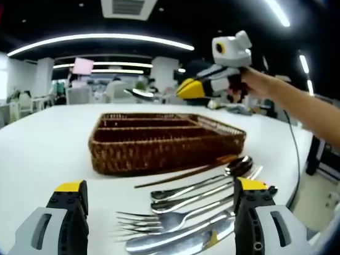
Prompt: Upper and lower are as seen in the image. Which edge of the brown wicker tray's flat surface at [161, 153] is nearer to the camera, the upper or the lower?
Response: upper

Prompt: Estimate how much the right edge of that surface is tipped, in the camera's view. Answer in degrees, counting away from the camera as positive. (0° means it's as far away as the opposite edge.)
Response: 21

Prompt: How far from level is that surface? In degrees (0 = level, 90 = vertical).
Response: 87°

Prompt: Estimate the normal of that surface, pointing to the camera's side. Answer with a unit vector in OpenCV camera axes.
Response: [0.39, 0.23, -0.89]

